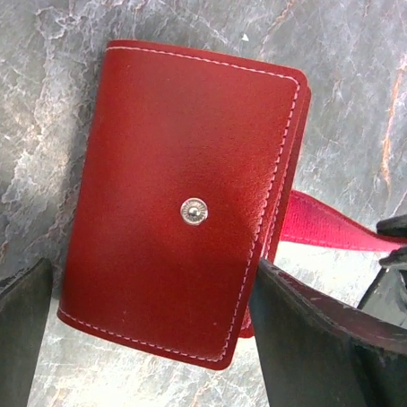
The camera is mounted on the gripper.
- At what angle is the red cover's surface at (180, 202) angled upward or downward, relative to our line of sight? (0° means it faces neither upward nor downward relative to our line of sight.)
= 2 deg downward
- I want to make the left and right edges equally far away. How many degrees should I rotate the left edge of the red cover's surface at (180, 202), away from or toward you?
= turn it 6 deg toward me
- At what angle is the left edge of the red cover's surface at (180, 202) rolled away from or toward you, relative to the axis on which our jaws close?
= 10 deg away from me
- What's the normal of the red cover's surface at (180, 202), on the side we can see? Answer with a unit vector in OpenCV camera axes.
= x=-0.04, y=0.04, z=-1.00
